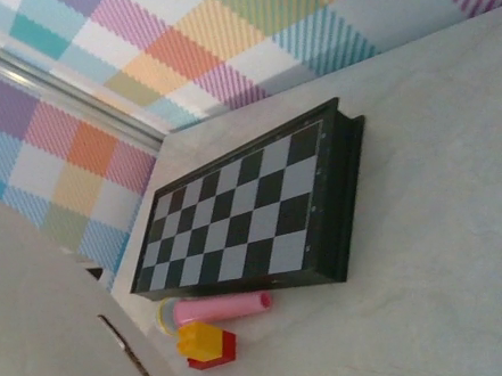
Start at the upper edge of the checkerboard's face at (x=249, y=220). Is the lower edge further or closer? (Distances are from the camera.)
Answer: Closer
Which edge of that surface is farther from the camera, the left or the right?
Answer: Left
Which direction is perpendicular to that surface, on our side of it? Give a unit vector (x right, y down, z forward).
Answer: [-0.73, -0.40, -0.55]
